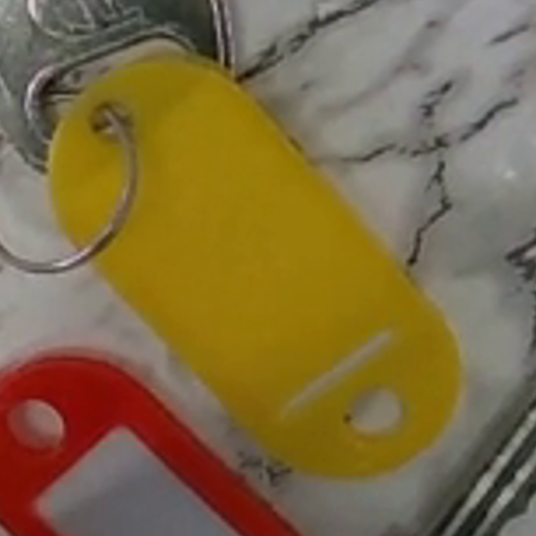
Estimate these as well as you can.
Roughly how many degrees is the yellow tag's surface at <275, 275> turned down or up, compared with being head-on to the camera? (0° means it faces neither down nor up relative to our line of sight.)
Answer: 19 deg down.
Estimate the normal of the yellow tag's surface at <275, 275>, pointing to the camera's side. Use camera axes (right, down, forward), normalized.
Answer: x=-0.04, y=0.33, z=-0.94
